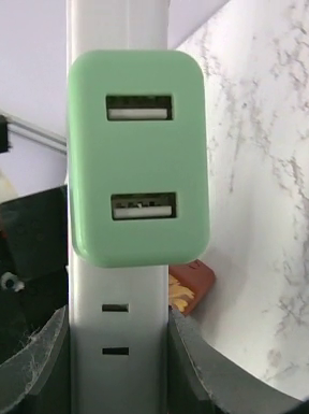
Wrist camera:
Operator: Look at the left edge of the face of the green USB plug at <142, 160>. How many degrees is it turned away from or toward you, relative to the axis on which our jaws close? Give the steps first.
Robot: Normal (right, down, forward): [0.13, -0.07, -0.99]
Line between the fingertips: [1.00, 0.00, 0.07]
Result: Toward by 3°
